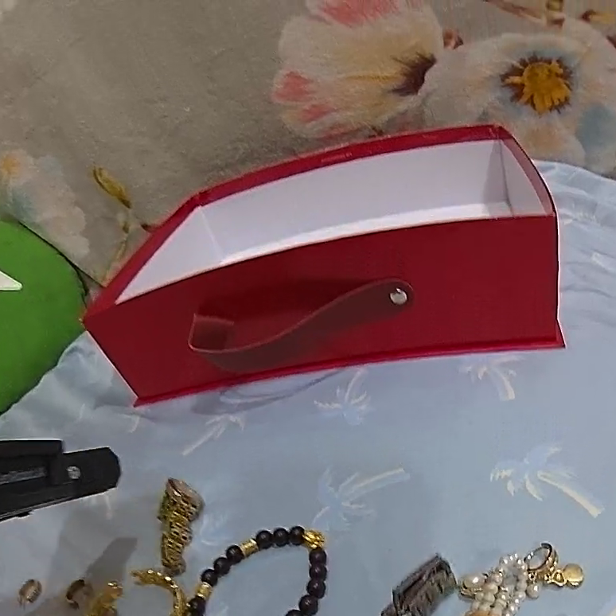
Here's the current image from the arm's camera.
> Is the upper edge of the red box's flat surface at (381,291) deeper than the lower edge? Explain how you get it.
Normal (right, down, forward): x=-0.18, y=0.55, z=-0.81
Result: No.
